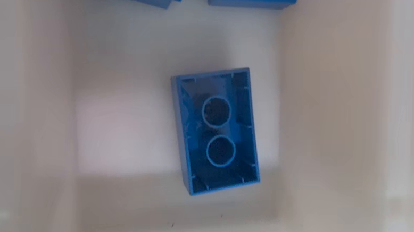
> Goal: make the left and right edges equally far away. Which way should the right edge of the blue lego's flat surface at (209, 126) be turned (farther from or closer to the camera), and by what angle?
Turn it closer to the camera by 10°.
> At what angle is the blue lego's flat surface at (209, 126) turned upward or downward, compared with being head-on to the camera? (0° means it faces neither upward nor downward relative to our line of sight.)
Down by 7°.
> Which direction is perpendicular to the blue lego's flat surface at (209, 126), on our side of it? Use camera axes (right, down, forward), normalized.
[0.17, 0.09, -0.98]
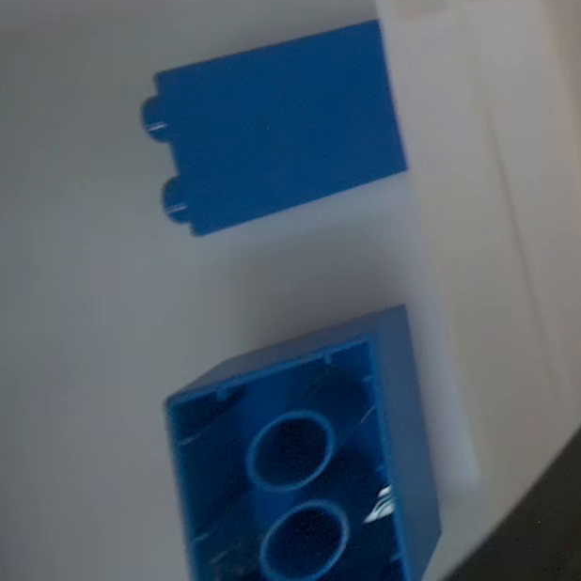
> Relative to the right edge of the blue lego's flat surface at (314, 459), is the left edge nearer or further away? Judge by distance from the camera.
Further away.
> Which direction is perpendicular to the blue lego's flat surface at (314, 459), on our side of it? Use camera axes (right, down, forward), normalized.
[-0.44, 0.19, -0.88]
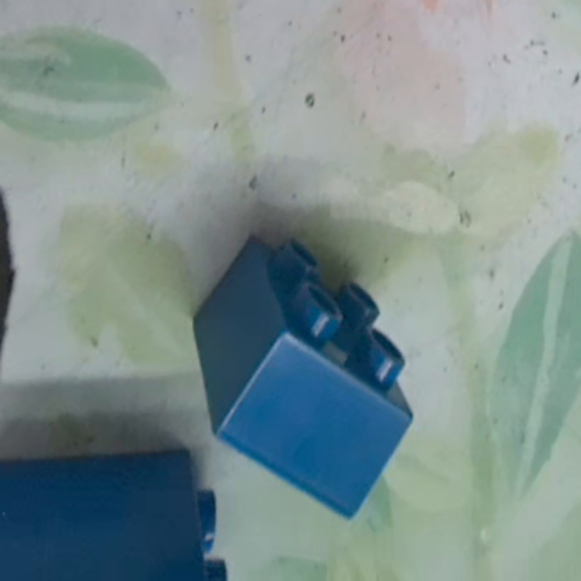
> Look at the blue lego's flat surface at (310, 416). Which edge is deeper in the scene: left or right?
Right.
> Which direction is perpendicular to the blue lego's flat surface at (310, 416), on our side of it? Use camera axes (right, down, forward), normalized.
[0.23, 0.47, -0.85]
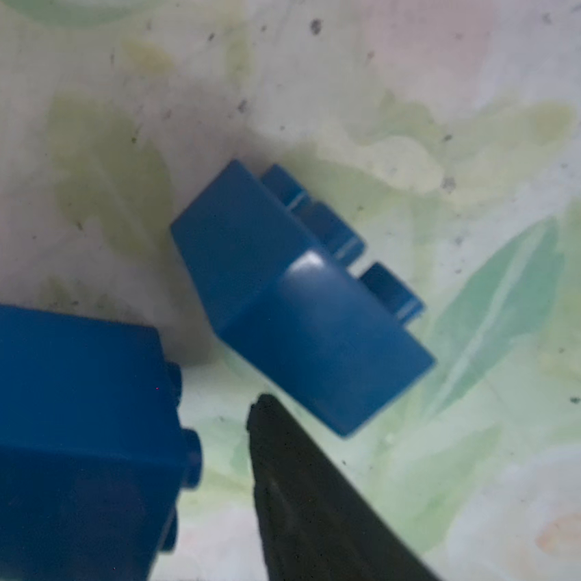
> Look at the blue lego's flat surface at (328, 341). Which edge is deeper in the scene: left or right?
Right.
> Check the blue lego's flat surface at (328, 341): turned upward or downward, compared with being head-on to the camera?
Down.
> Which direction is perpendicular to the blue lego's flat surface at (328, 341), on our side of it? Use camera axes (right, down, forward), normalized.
[0.39, 0.54, -0.74]
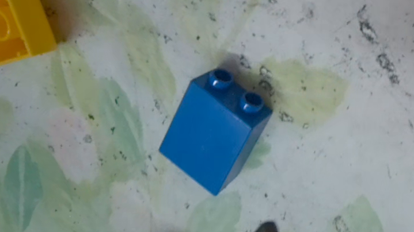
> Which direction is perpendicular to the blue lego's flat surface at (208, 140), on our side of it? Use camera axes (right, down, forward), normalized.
[-0.59, 0.38, -0.71]
